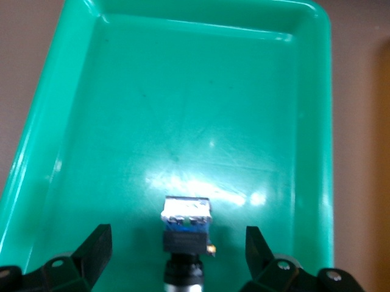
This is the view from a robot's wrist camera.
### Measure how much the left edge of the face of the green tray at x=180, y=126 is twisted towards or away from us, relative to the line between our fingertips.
0°

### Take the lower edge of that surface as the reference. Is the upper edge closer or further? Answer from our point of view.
further

